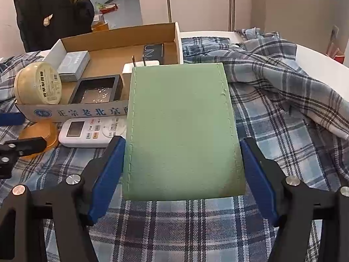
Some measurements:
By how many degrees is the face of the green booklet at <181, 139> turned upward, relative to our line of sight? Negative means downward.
18

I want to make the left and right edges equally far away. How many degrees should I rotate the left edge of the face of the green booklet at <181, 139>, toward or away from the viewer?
turn it 1 deg toward the viewer

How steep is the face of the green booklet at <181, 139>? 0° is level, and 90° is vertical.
18 deg

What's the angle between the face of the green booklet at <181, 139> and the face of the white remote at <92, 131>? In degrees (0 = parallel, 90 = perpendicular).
17 deg

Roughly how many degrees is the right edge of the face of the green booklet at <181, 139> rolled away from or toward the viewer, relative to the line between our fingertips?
1 deg toward

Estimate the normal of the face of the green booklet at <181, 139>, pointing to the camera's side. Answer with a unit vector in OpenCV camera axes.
(-0.05, -0.35, -0.93)

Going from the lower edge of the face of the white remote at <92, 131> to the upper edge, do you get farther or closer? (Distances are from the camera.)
farther

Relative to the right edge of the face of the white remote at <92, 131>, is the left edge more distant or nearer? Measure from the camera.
more distant

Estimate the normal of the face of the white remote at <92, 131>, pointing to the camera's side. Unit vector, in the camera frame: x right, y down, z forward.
(-0.10, -0.60, -0.79)

